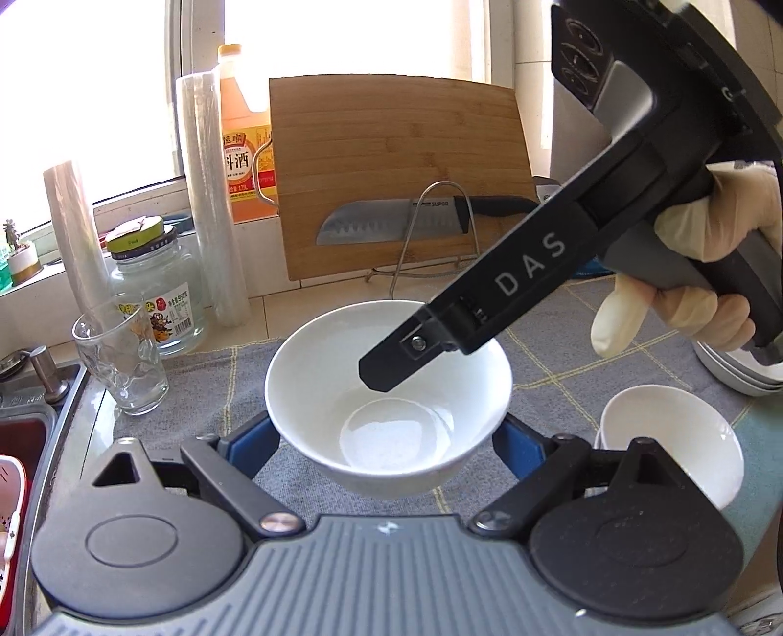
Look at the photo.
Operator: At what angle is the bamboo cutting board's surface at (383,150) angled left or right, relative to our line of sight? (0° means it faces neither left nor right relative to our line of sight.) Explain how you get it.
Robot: Normal (right, down, forward): [0.32, 0.10, -0.94]
Result: Right by 19 deg
